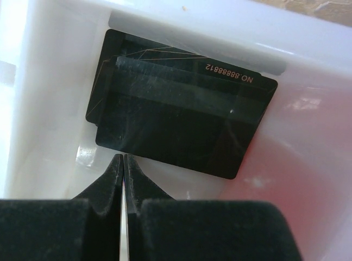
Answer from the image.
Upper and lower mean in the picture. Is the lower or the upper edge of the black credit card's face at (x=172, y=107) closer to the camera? upper
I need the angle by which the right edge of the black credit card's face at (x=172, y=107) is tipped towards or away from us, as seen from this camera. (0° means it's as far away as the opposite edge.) away by 3°
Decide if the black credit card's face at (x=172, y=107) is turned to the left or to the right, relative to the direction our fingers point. left
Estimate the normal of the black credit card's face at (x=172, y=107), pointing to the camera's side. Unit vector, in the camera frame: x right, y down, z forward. (0.07, 0.29, -0.96)
